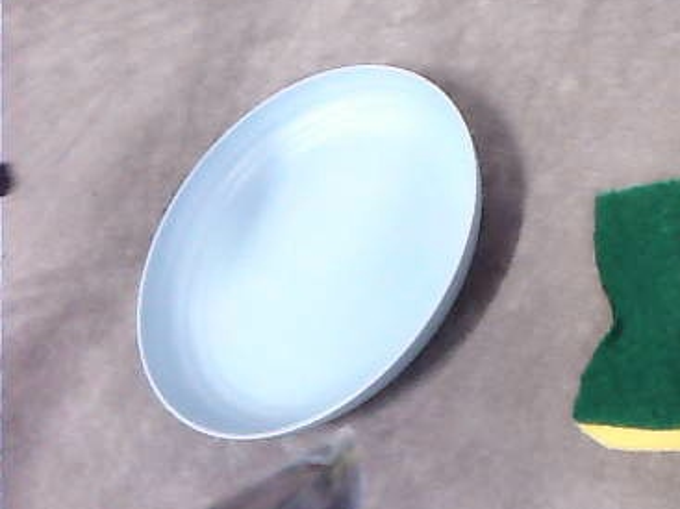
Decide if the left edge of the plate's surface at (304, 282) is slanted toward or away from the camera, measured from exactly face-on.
Away
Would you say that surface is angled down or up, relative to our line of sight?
Up
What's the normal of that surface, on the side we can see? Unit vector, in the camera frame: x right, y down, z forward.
(-0.62, -0.41, -0.67)
